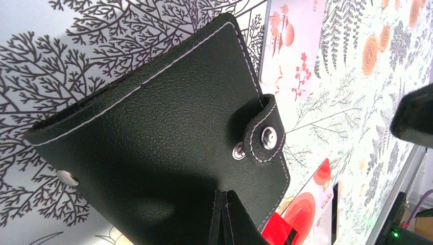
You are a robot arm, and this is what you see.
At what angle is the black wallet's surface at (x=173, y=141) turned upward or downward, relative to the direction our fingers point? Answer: up by 10 degrees
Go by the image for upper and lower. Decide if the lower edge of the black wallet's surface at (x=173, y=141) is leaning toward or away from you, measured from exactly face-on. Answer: away
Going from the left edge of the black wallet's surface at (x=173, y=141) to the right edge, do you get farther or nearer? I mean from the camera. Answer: farther
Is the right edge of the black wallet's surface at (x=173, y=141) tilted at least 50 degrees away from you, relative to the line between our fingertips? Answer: no
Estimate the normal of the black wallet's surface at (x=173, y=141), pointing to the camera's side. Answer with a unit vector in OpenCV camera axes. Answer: [0.61, 0.20, -0.77]
